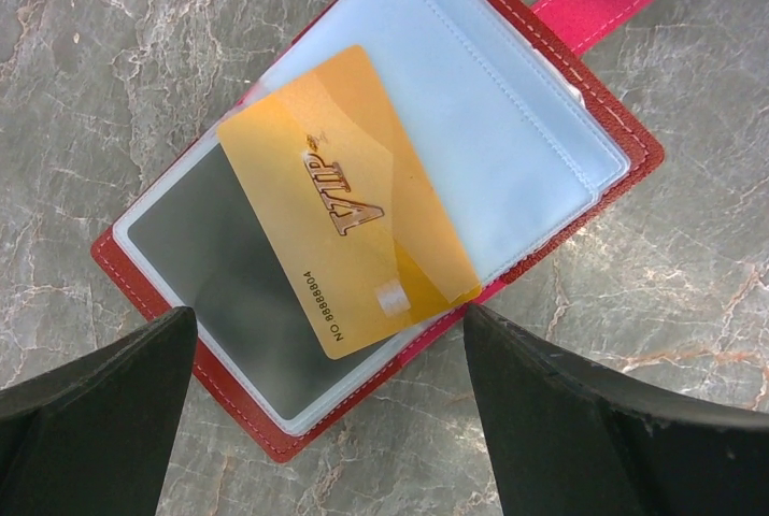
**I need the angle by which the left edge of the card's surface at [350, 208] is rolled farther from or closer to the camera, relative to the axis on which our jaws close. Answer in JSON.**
{"direction": "farther", "degrees": 11}

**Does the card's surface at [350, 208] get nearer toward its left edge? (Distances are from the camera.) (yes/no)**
no

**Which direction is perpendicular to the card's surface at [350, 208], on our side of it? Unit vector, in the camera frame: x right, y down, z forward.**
x=-0.09, y=0.09, z=-0.99

